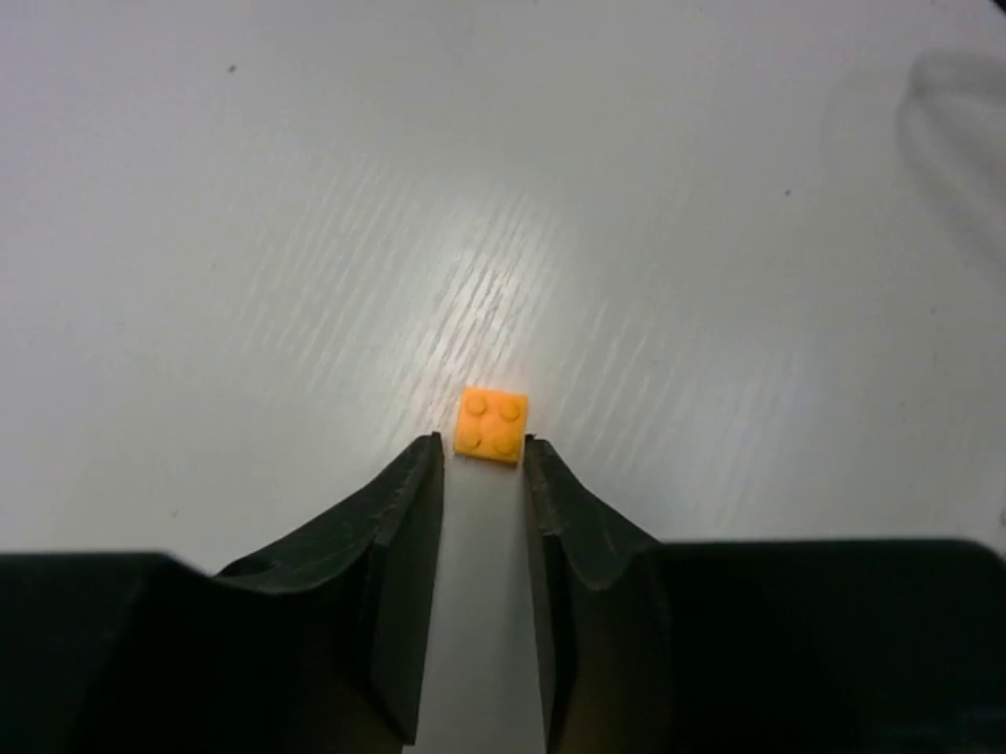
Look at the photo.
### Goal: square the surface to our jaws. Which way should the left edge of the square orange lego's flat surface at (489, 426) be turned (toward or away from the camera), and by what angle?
Turn it away from the camera by 2°

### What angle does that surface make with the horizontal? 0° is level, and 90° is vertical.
2°

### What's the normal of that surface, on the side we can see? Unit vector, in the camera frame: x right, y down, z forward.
[0.02, -0.19, -0.98]

